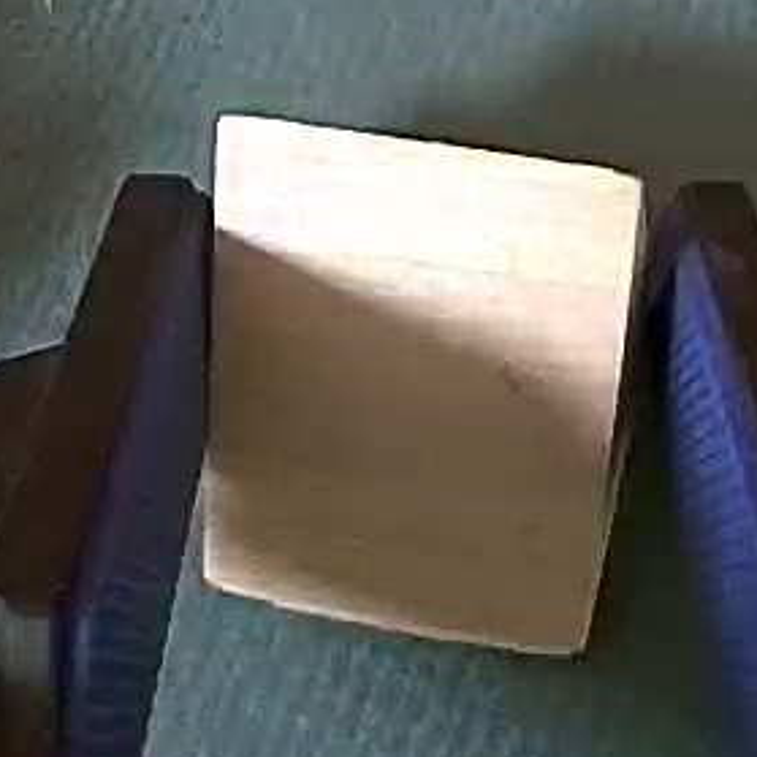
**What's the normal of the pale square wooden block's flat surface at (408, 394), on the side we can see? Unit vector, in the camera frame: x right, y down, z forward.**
x=-0.27, y=0.42, z=-0.87

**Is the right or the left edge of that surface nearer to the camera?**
The right edge

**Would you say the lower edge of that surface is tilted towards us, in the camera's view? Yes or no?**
No

